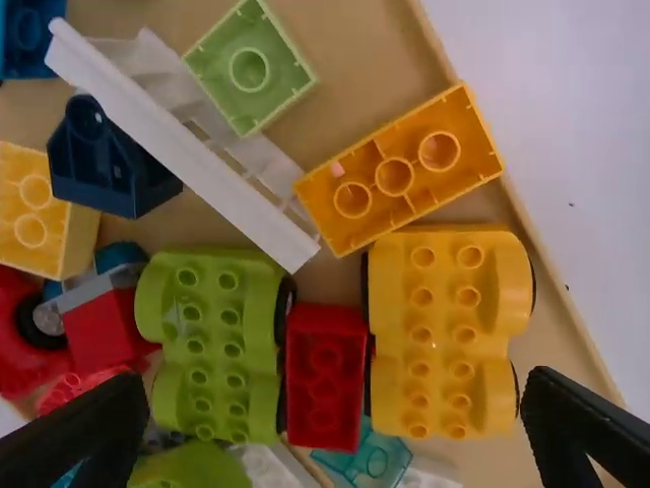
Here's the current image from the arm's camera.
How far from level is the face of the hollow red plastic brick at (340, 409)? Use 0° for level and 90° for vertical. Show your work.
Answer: Normal (right, down, forward): x=-0.14, y=0.24, z=-0.96
Up: x=-0.10, y=0.35, z=-0.93
Result: 7 degrees.
